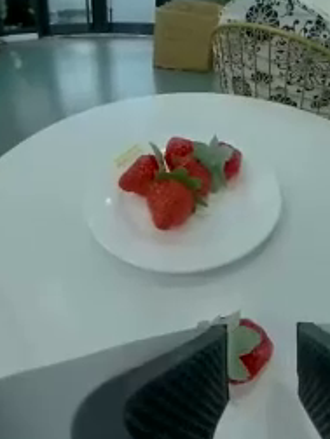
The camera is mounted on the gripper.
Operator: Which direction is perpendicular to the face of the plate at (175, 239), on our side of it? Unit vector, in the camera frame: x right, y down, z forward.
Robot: [-0.07, -0.67, -0.74]
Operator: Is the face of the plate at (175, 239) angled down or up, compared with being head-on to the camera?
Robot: up
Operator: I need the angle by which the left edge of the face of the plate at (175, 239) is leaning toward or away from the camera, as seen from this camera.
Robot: away from the camera by 4°
